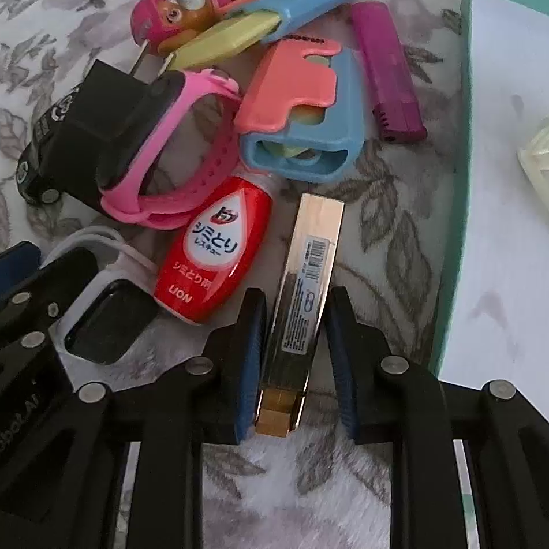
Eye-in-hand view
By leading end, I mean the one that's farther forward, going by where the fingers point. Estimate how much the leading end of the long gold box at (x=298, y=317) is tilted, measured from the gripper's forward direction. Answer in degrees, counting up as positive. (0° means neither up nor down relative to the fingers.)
61

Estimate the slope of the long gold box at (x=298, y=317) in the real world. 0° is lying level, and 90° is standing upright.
2°

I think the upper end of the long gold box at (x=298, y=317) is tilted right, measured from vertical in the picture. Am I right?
Yes

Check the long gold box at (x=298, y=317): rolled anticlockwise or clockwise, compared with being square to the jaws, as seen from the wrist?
Clockwise

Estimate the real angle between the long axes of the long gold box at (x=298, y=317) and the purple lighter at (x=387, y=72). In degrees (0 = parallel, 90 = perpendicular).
17°

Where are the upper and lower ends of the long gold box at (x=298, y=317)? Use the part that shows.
(x=323, y=196) and (x=271, y=436)

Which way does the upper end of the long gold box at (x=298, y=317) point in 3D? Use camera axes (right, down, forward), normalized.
(0.22, -0.98, 0.04)

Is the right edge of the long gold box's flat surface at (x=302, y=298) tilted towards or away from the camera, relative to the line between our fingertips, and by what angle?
1° towards the camera

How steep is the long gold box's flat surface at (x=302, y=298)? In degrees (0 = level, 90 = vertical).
6°

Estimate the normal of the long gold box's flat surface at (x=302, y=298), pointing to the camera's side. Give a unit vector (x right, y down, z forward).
(-0.06, -0.06, -1.00)

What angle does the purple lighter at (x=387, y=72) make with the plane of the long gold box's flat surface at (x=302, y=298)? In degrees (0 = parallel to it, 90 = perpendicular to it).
5°

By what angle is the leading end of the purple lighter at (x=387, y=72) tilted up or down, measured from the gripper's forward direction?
55° up

